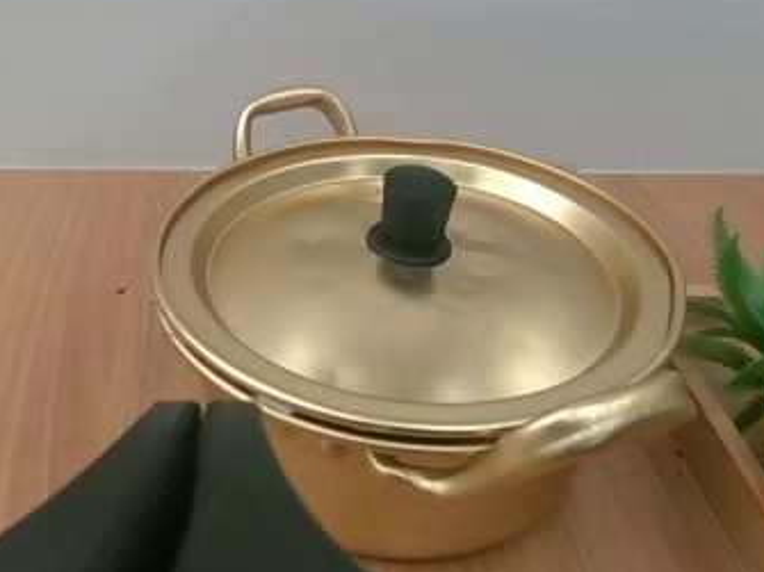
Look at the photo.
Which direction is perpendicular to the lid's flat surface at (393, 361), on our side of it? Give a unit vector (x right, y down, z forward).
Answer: [0.06, -0.82, -0.57]
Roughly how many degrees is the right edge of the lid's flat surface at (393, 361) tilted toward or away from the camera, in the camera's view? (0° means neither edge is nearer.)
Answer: Away by 6 deg
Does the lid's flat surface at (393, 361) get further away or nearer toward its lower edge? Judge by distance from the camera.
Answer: Nearer
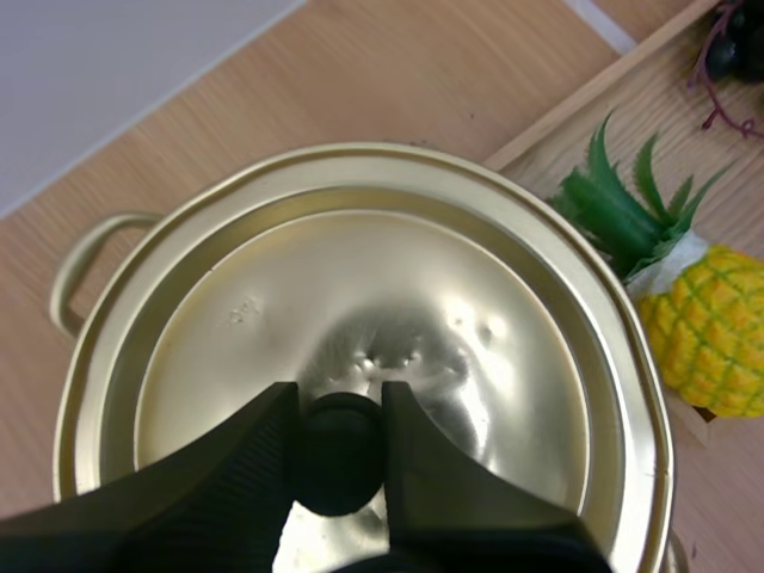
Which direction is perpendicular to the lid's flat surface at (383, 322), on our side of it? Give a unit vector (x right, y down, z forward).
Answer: [-0.06, -0.07, -1.00]
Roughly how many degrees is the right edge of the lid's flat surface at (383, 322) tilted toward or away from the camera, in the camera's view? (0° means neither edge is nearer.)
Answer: Toward by 3 deg
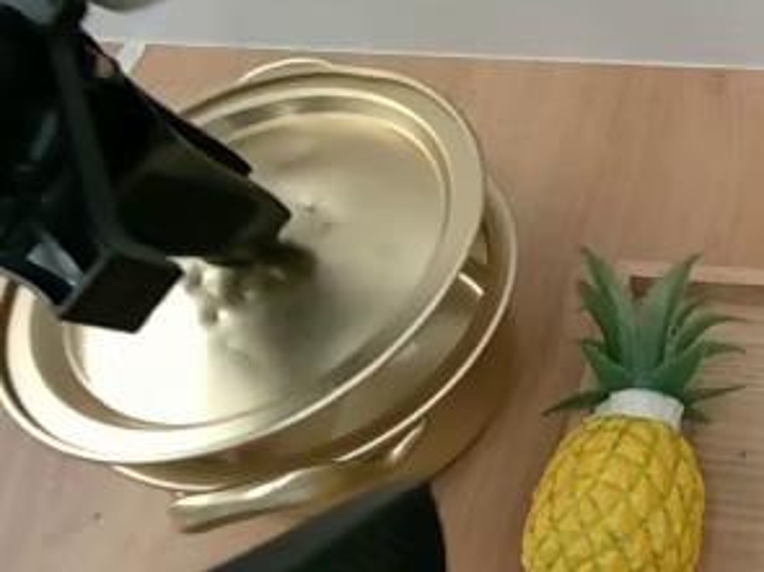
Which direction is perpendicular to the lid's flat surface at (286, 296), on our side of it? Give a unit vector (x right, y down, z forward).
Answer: [-0.38, -0.58, -0.72]
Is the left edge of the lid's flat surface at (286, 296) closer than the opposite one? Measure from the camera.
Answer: No
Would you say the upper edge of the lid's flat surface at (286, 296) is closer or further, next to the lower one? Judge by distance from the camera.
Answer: Further
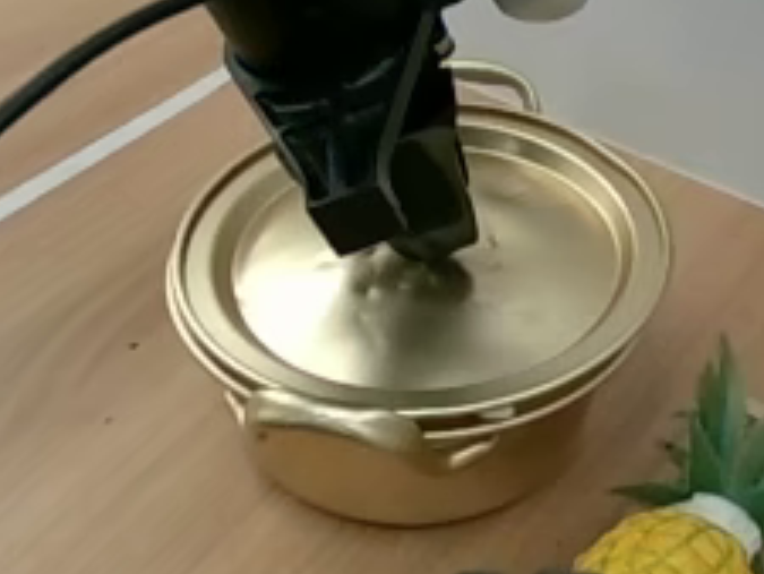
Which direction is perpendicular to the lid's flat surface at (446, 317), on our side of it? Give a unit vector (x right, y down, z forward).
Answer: [-0.02, -0.77, -0.64]
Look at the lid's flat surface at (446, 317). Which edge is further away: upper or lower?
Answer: Upper
